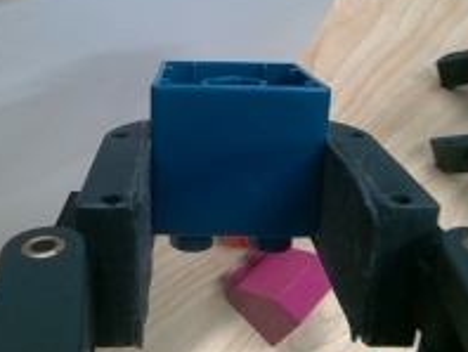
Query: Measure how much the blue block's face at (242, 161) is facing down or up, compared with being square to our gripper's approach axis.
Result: up by 1°
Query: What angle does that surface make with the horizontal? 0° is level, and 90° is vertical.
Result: 56°
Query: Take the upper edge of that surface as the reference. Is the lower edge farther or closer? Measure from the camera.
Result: farther
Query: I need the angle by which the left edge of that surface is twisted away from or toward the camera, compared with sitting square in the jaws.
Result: away by 2°
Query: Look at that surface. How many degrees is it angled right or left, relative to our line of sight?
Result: right by 5°
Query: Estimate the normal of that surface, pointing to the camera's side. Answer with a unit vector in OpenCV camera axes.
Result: (0.06, 0.35, -0.93)
